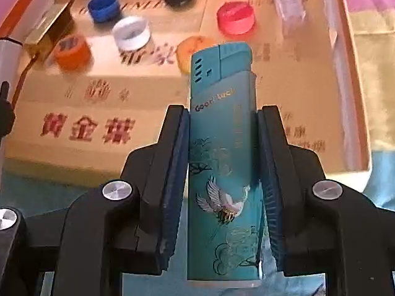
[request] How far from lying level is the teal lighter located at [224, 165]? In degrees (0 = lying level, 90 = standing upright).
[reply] 12 deg
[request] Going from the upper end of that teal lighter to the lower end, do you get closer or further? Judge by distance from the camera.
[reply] closer
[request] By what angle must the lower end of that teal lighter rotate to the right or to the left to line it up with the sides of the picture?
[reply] turn it 1 deg left
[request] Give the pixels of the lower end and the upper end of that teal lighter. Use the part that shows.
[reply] [227, 286] and [222, 43]
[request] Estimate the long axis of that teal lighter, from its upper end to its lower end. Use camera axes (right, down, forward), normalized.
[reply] [-0.01, 0.96, -0.29]
